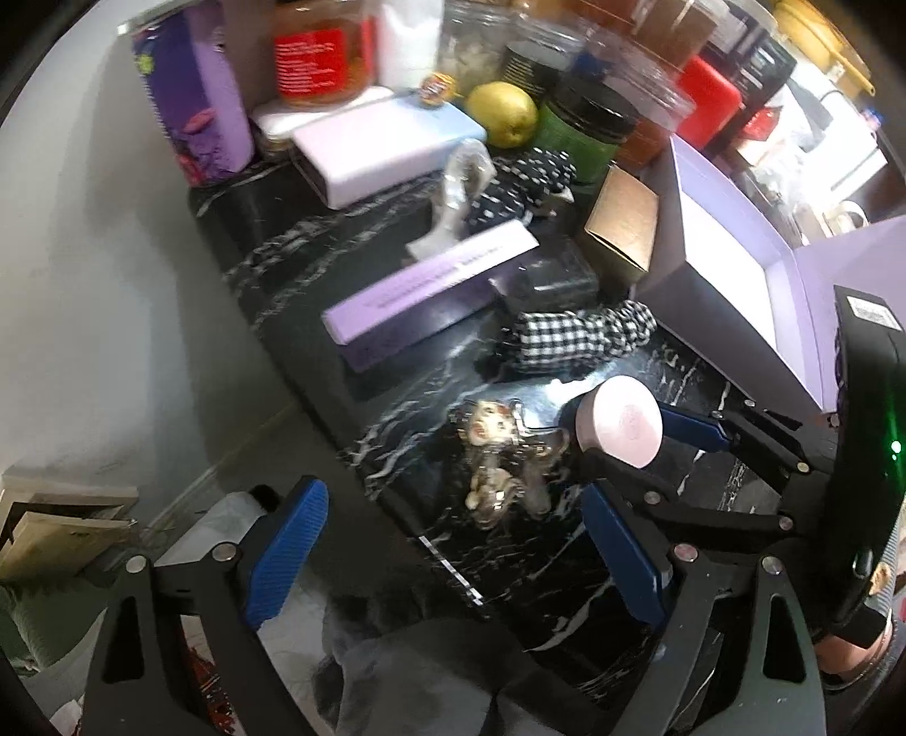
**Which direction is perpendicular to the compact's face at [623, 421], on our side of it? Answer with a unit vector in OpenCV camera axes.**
(0.19, -0.33, -0.92)

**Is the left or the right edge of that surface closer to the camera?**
Left

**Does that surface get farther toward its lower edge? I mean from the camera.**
No

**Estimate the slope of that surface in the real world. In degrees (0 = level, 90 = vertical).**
2°

